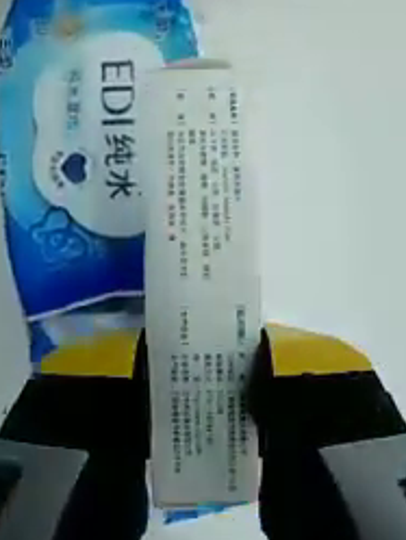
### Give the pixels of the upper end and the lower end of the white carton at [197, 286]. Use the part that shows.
[191, 61] and [206, 505]

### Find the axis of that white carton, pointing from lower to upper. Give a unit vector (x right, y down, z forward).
[-0.03, -1.00, 0.02]

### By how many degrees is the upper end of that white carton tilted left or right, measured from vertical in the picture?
Left by 2°

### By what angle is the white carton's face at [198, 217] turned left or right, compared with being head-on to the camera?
Left by 4°

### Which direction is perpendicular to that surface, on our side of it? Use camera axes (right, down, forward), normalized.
[-0.06, 0.00, -1.00]

